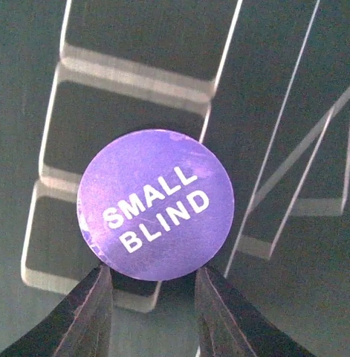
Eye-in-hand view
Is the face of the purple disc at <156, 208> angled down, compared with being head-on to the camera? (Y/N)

Y

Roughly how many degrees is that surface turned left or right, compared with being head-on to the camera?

right by 2 degrees

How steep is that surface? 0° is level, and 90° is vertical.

3 degrees

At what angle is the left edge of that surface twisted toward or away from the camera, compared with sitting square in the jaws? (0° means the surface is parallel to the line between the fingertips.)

toward the camera by 1 degree

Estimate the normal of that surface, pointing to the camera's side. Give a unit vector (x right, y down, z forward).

(0.09, 0.16, -0.98)

